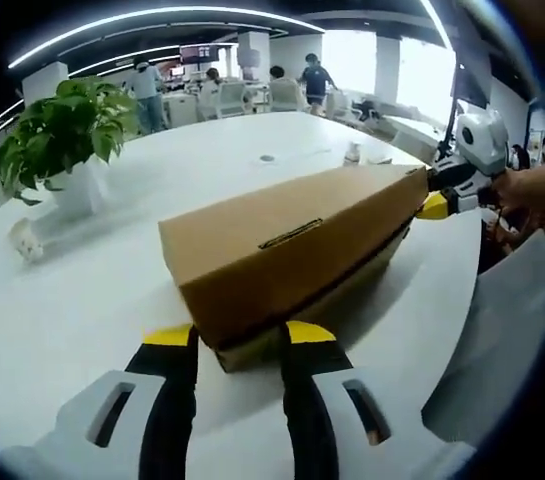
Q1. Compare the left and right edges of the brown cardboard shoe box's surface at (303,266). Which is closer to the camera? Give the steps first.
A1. Normal (right, down, forward): x=0.56, y=0.22, z=-0.80
Result: Left

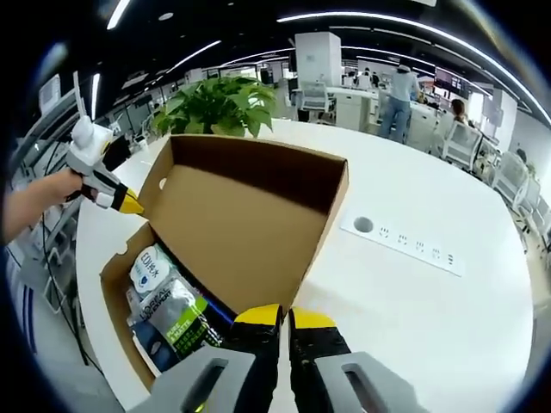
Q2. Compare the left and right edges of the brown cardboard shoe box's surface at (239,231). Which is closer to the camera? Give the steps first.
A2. Normal (right, down, forward): x=-0.38, y=-0.32, z=-0.87
Result: Right

